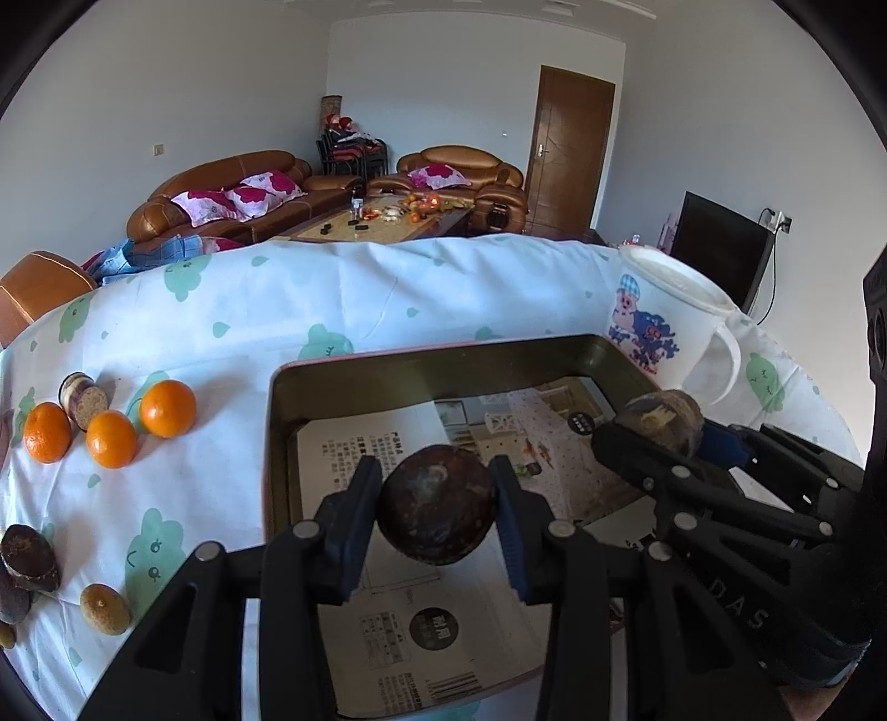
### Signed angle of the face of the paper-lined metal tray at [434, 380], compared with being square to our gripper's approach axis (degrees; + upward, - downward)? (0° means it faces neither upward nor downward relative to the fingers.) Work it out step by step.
Normal (right, down, forward): [0.31, 0.68, -0.67]
Fingers: [-0.04, -0.21, 0.98]
Result: -33

